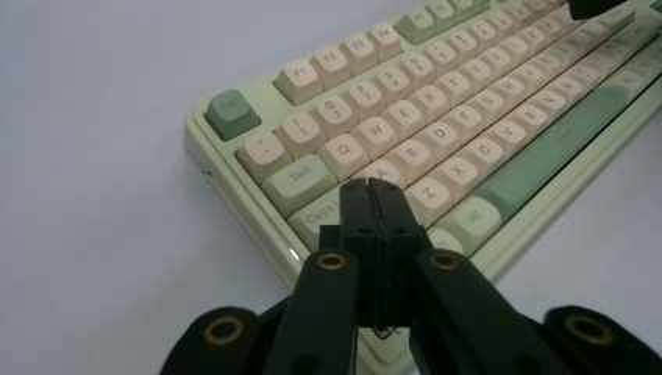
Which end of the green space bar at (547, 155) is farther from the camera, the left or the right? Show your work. Ends: left (487, 209); right (620, 90)
Axis, right to left (right, down, forward): (-0.78, 0.50, -0.38)
Result: the right end
